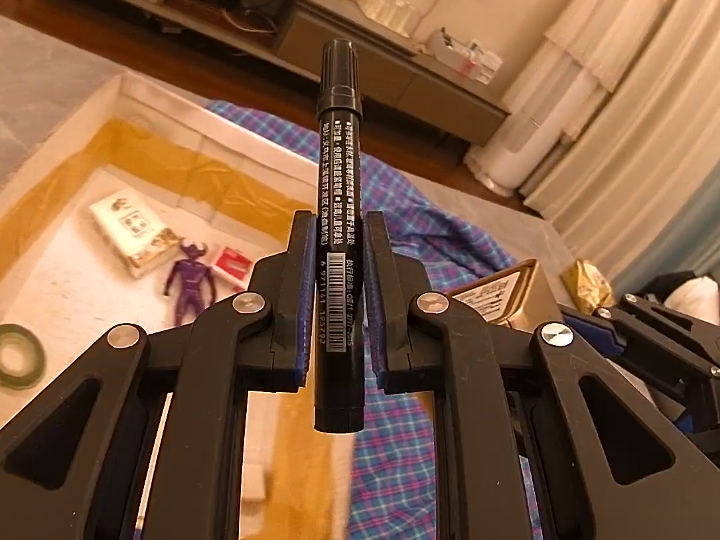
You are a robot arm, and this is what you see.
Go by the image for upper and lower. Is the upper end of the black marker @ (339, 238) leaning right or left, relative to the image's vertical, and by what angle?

0 deg

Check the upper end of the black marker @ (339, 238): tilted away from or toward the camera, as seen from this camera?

away from the camera

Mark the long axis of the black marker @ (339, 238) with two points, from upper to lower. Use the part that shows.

(339, 39) and (339, 433)

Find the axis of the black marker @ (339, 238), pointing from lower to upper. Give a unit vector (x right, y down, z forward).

(-0.02, -0.98, 0.20)

